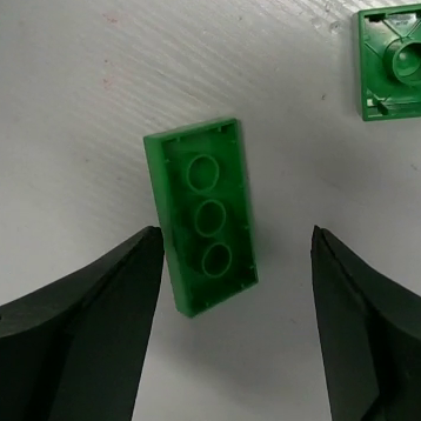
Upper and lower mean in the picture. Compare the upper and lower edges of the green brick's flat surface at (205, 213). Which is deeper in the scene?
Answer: the lower edge
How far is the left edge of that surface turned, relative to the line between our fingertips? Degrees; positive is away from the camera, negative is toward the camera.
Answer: -30
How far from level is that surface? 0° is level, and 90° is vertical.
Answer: 37 deg
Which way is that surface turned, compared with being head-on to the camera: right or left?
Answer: right
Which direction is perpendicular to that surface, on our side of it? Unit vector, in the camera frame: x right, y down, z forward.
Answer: (0.41, 0.16, -0.90)
